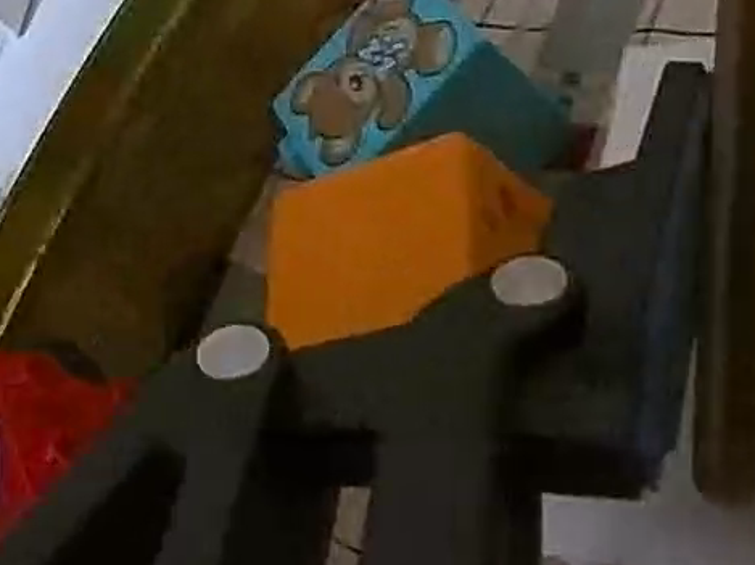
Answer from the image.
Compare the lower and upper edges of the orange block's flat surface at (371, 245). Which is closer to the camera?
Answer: lower
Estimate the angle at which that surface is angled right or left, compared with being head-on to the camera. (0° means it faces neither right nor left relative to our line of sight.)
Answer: left by 43°
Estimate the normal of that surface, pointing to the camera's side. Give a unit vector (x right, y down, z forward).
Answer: x=-0.63, y=-0.34, z=-0.69
